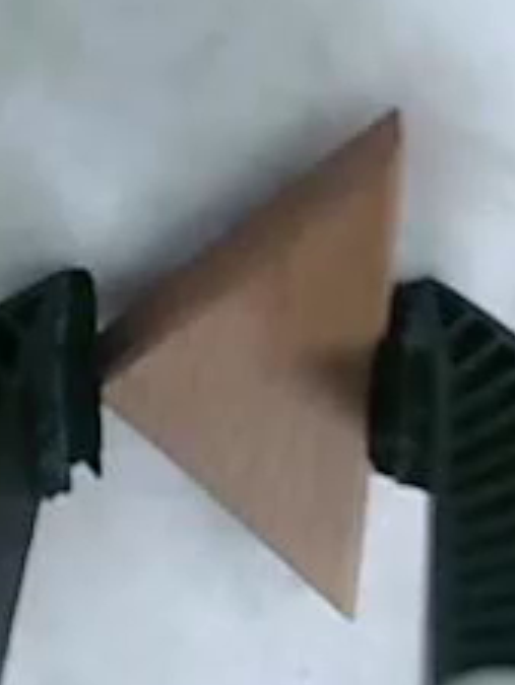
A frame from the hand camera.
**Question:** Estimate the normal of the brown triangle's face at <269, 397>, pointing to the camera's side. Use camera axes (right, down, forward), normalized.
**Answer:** x=0.09, y=0.59, z=-0.81

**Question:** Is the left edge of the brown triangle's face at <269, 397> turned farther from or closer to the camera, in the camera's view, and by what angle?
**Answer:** closer to the camera by 7°

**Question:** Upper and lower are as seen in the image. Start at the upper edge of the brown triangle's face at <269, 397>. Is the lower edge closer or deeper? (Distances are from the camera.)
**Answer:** deeper

